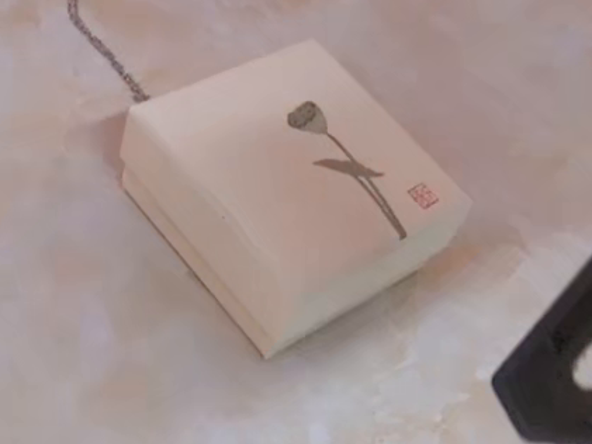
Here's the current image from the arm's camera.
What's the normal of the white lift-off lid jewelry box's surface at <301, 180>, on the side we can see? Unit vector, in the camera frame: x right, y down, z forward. (0.29, -0.68, -0.68)
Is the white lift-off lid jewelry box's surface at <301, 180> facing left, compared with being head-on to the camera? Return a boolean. False
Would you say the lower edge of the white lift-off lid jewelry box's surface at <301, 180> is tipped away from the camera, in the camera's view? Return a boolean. False
